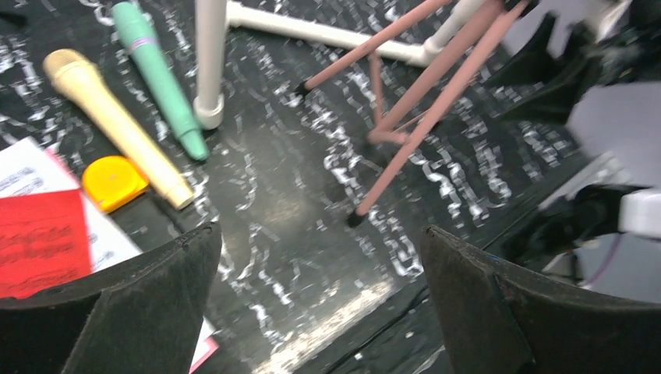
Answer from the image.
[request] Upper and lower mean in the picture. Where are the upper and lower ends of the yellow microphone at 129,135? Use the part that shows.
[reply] 53,51 and 189,203
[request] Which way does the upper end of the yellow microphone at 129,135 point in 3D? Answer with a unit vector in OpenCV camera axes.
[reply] [-0.67, -0.75, -0.02]
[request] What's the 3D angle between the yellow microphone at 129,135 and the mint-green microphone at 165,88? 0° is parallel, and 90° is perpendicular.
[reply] 14°
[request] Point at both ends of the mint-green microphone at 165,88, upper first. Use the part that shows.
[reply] 120,2 and 203,160
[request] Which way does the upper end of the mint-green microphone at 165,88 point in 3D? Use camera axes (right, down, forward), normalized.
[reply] [-0.49, -0.87, 0.08]
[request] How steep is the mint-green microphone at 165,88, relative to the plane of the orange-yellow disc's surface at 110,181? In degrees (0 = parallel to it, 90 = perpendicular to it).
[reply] 0°
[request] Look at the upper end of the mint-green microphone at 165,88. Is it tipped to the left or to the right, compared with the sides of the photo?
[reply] left
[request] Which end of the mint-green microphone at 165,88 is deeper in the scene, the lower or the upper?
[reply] upper
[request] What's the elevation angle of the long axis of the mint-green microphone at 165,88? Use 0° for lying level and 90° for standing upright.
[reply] 4°
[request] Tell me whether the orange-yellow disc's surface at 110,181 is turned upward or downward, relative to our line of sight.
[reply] up
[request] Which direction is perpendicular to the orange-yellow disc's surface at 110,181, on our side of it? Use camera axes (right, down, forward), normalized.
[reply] [0.32, -0.27, -0.91]
